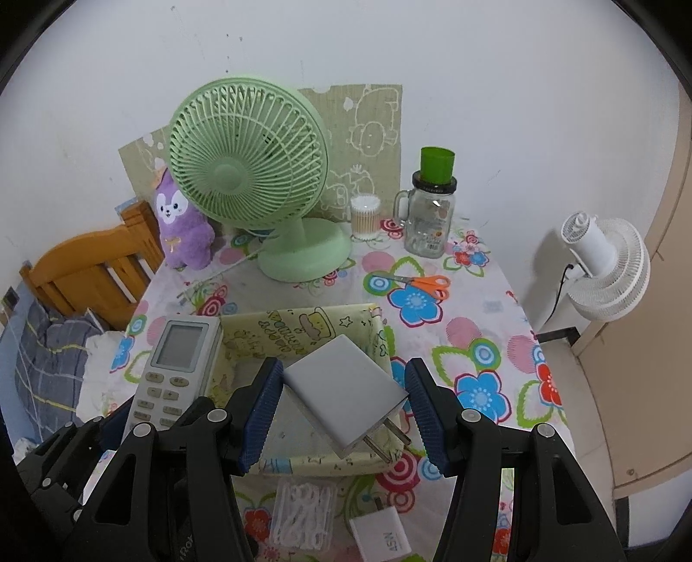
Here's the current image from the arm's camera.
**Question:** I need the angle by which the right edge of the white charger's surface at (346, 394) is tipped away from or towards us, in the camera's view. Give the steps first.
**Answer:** Normal (right, down, forward): [0.01, -0.74, -0.67]
Result: 1 degree away from us

